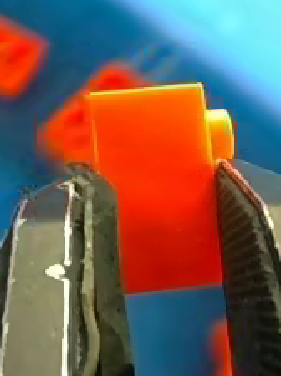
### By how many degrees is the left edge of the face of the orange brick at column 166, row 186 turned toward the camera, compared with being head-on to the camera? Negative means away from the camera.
2

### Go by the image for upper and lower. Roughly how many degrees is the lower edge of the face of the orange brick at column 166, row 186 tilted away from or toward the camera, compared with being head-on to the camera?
0 deg

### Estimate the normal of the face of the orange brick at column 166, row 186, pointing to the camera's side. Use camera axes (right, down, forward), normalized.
[0.00, 0.00, -1.00]

